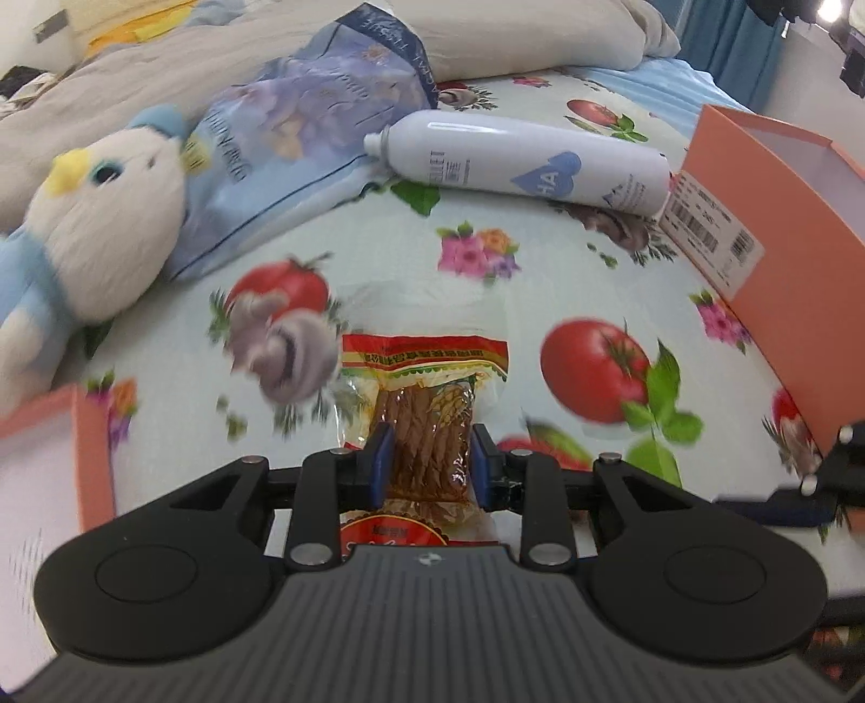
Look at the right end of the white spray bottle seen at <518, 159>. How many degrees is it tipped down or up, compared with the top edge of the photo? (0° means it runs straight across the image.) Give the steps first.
Ends: right <669, 193>; left <364, 143>
Result: 9 deg down
